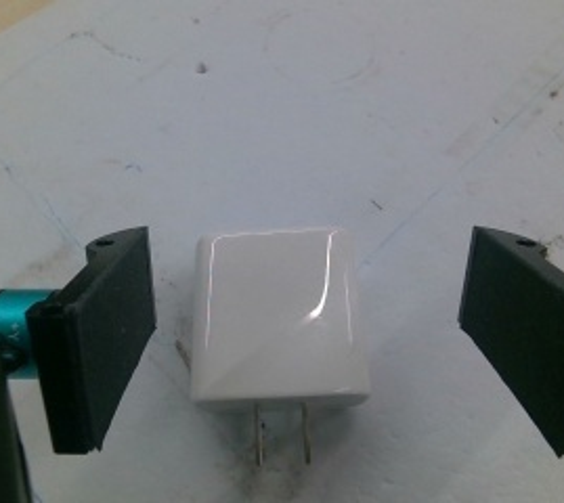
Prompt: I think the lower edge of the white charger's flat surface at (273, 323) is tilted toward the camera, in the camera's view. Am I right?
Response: Yes.

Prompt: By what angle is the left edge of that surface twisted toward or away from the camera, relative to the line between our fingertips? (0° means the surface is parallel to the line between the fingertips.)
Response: 3° away.

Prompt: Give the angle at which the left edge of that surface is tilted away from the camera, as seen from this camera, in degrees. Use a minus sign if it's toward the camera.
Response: 2

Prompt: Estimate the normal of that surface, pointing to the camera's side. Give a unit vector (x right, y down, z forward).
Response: (-0.02, -0.46, -0.89)

